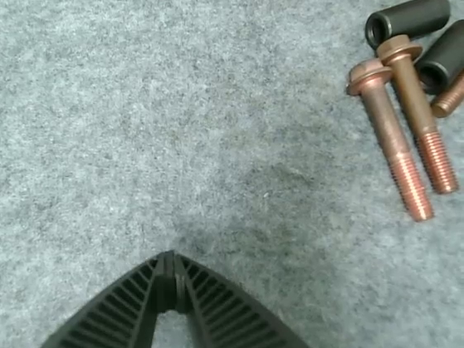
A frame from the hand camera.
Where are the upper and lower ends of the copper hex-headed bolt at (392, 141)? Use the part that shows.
(360, 63) and (424, 220)
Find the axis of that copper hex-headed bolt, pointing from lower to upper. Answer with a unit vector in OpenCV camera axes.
(-0.27, -0.92, 0.27)
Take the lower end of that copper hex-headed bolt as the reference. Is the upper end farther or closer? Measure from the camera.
farther
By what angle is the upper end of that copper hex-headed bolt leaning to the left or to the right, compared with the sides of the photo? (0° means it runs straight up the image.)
22 degrees left
